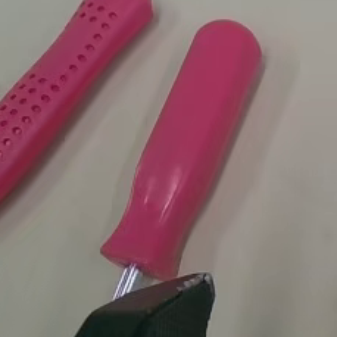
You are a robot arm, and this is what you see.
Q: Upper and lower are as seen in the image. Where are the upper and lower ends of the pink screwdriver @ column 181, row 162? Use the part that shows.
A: column 237, row 23 and column 125, row 301
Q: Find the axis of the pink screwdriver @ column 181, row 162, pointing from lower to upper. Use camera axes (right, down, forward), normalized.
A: [0.36, -0.87, 0.34]
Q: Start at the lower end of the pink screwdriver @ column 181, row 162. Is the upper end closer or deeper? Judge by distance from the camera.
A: deeper
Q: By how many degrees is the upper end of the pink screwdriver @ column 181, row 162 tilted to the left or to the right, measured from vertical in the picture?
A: right by 22 deg
